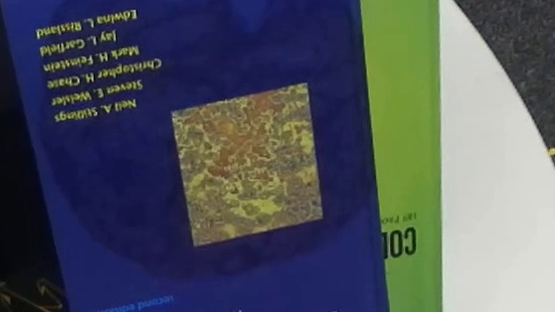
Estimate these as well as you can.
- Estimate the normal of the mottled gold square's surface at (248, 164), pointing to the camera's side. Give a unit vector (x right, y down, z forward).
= x=0.34, y=0.08, z=-0.94
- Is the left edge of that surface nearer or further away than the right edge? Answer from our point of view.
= Nearer.
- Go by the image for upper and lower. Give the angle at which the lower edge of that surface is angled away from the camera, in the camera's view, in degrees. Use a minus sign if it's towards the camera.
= 5
